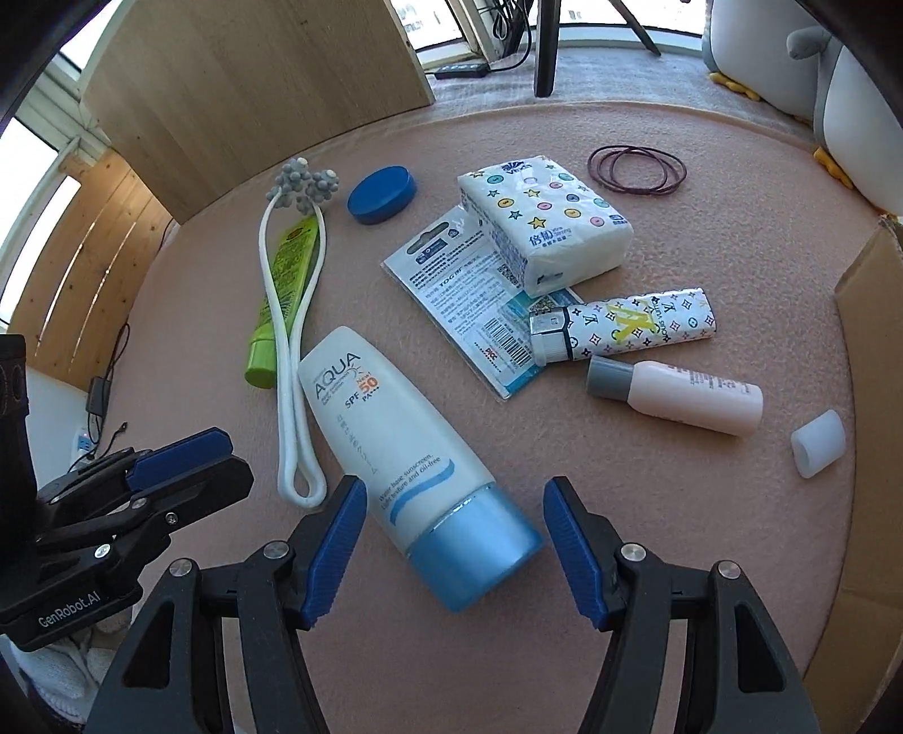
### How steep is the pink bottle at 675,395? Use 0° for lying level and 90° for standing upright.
4°

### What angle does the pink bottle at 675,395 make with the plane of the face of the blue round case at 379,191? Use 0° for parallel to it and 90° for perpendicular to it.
6°

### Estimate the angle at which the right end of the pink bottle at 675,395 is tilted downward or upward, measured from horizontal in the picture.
13° downward

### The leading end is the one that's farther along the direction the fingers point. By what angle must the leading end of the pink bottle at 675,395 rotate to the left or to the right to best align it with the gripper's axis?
turn it 59° to the right

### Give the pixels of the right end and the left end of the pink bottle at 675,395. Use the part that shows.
762,416 and 586,375

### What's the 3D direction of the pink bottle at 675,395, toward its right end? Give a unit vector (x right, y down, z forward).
(0.85, 0.17, -0.50)

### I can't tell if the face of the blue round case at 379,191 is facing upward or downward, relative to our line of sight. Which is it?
upward

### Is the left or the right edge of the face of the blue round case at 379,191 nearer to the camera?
the right edge

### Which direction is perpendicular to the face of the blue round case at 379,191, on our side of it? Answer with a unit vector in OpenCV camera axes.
(-0.34, -0.32, -0.88)

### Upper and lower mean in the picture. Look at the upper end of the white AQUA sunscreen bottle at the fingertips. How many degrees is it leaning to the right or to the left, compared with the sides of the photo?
36° to the left

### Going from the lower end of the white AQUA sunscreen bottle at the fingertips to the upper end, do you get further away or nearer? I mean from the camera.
further away

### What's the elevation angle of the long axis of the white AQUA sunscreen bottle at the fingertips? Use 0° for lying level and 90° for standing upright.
1°

